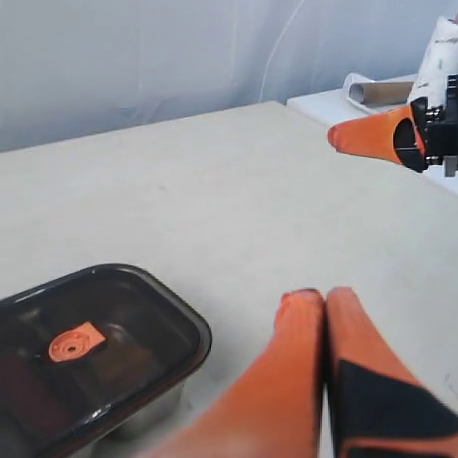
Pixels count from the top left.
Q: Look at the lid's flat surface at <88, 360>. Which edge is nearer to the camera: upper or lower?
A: the lower edge
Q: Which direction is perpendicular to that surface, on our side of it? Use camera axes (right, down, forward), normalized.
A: (0.12, -0.80, -0.59)
